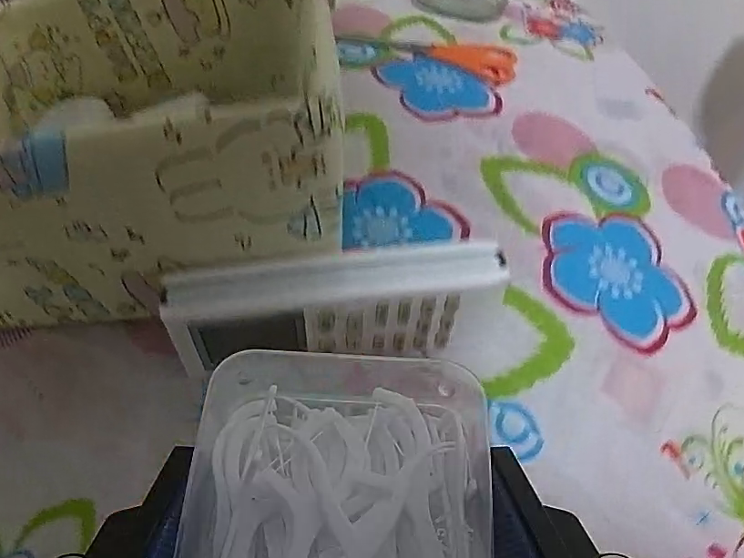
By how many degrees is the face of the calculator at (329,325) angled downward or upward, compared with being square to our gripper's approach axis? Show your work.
Normal (right, down, forward): [0.16, 0.77, -0.62]
Fingers: [-0.05, -0.19, 0.98]
Result: downward by 40°
